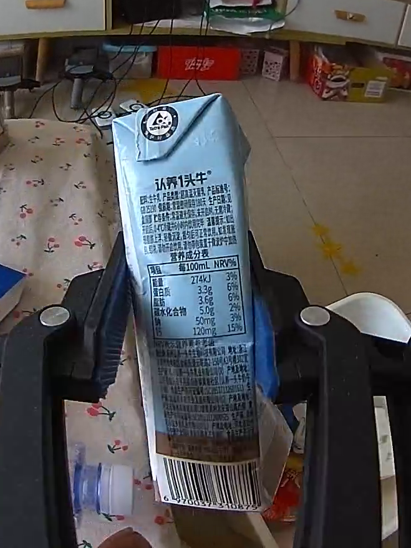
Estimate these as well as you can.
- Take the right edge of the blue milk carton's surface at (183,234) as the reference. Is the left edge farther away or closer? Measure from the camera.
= Farther away
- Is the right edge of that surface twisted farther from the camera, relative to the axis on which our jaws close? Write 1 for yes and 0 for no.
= 0
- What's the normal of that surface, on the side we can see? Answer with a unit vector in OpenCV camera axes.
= x=-0.18, y=0.11, z=-0.98
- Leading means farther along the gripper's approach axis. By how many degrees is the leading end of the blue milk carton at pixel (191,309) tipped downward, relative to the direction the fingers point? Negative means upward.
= -59
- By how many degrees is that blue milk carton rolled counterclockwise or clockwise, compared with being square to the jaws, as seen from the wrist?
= 6 degrees counterclockwise
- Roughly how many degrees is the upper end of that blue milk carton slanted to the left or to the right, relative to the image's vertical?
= 5 degrees to the left
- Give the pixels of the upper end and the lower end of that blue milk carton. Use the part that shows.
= (173,97) and (210,515)
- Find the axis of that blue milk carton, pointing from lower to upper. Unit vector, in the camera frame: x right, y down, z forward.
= x=-0.09, y=-0.99, z=-0.06
